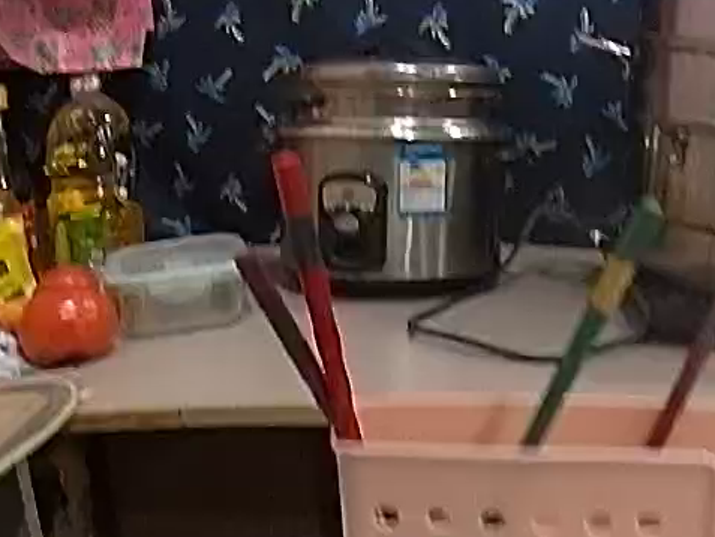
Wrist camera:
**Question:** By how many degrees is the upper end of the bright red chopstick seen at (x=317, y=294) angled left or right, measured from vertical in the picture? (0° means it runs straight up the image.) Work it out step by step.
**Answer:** Ends: upper (x=283, y=148); lower (x=351, y=441)
Result: 13° left

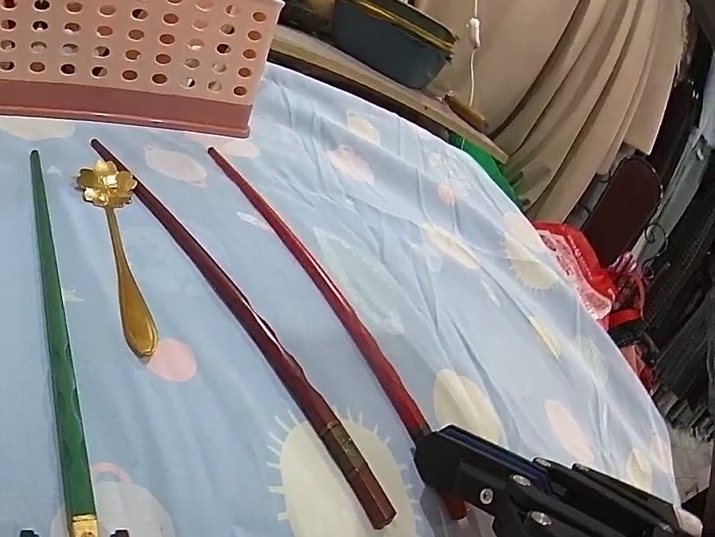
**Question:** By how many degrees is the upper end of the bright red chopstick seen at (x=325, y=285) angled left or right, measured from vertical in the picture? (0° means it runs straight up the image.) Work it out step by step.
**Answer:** Ends: upper (x=209, y=148); lower (x=421, y=435)
Result: 36° left

